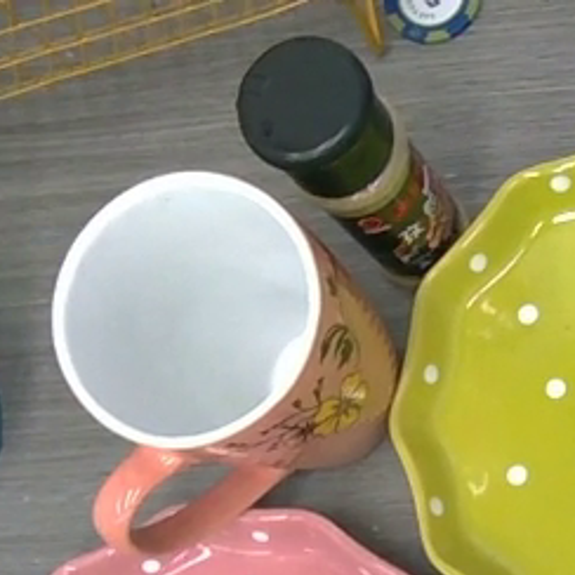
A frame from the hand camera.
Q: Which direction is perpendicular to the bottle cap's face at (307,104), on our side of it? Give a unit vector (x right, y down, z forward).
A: [-0.43, -0.34, -0.84]
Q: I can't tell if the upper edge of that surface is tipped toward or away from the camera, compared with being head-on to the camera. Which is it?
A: away
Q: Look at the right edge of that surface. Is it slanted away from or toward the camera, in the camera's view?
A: toward
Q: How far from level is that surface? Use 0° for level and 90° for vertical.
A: 1 degree
